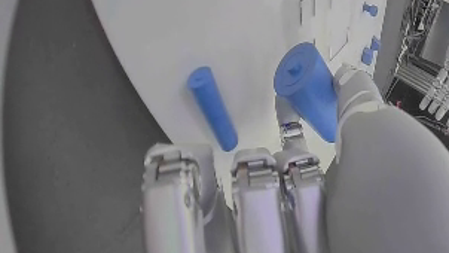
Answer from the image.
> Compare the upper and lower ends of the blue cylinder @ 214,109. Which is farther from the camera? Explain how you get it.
Ends: lower 232,148; upper 197,68
Axis, upper to lower (right, down, forward): (0.35, 0.60, 0.72)
Result: the lower end
